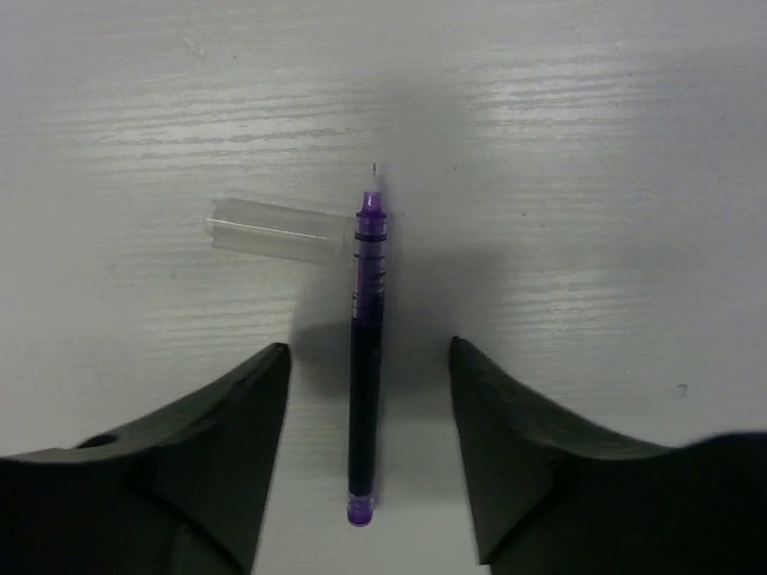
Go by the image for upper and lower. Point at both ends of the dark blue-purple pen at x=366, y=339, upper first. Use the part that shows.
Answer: x=373, y=164 and x=359, y=526
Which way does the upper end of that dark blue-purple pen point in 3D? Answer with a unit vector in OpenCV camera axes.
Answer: (0.05, -0.95, -0.30)
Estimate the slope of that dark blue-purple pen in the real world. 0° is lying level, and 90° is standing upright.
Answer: 1°
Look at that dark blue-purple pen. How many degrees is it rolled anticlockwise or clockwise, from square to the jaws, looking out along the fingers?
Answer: clockwise by 4°
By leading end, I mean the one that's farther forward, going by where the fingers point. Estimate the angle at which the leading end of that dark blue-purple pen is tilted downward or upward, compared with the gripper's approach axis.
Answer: up by 58°
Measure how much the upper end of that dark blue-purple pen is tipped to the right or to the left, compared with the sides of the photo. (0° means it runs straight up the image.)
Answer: right by 2°
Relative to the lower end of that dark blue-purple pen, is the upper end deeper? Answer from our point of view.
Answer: no
